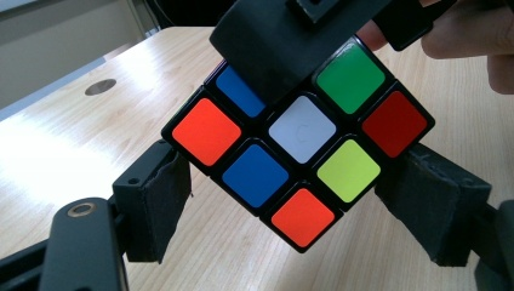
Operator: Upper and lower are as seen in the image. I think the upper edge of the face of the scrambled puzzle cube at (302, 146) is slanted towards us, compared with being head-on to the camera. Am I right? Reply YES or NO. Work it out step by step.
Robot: Normal (right, down, forward): x=0.00, y=0.24, z=-0.97
Result: YES
